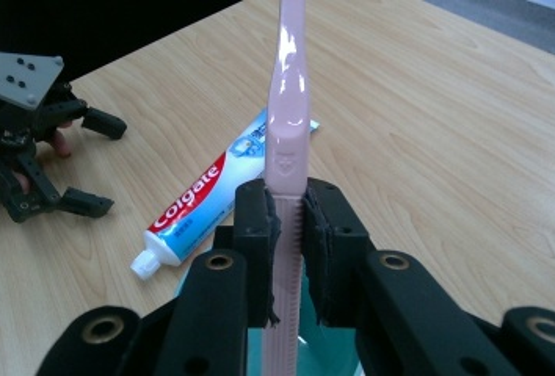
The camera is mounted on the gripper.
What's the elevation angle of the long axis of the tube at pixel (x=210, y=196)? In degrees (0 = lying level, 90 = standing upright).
4°
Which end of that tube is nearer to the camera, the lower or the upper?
the lower end
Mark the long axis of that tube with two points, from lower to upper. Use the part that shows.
(x=139, y=277) and (x=277, y=119)
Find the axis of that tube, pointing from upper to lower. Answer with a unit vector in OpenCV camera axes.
x=-0.51, y=0.69, z=-0.51
